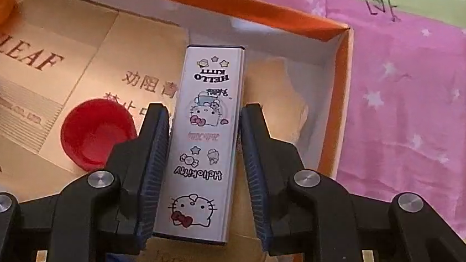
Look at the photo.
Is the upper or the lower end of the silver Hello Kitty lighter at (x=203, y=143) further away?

upper

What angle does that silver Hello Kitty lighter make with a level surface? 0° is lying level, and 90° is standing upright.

2°

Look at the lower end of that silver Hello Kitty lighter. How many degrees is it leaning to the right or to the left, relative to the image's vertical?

7° left

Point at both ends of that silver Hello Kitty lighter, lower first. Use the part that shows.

(x=191, y=241) and (x=214, y=44)

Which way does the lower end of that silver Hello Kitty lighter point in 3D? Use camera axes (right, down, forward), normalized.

[-0.07, 0.93, -0.35]

